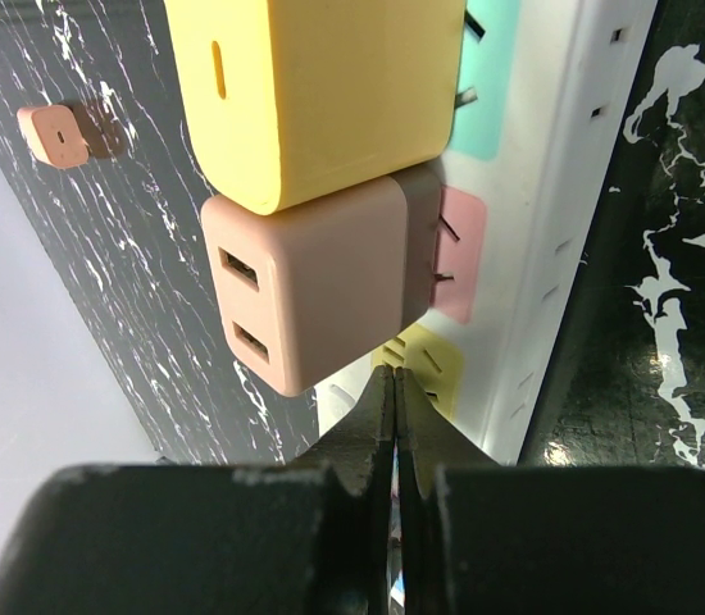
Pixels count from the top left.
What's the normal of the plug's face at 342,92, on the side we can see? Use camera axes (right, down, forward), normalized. [0.64, 0.44, -0.63]
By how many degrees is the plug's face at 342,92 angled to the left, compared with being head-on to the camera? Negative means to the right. -39
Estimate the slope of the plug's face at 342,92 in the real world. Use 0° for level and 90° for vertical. 87°
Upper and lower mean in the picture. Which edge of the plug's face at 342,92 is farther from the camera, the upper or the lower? the lower edge
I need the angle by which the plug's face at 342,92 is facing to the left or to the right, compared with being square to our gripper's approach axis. to the right by 44°
